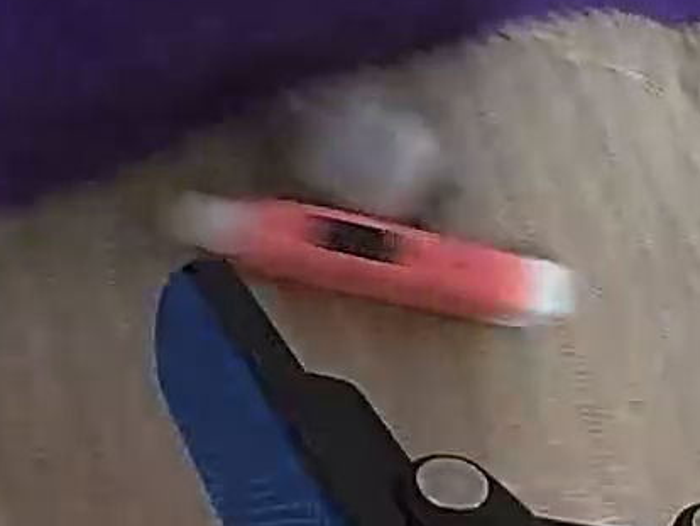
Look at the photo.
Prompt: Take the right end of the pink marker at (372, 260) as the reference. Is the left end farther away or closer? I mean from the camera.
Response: closer

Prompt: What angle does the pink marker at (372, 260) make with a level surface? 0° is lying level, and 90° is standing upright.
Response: 3 degrees

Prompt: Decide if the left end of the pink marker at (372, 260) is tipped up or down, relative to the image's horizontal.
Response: up

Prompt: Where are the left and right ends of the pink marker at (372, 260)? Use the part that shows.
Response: (169, 214) and (574, 302)

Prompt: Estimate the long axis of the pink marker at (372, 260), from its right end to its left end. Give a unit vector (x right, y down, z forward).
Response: (-0.89, -0.21, -0.41)

